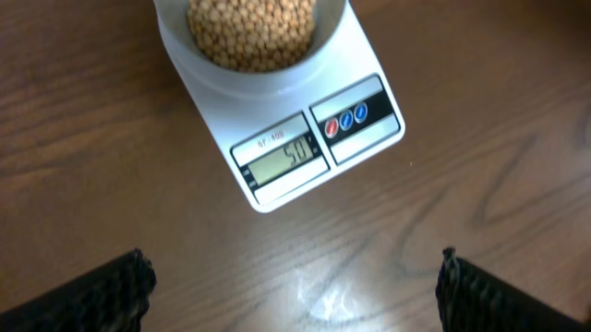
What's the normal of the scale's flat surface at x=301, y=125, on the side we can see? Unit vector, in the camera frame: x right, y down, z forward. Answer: (0.18, 0.08, -0.98)
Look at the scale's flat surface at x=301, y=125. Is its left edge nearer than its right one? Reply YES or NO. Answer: YES
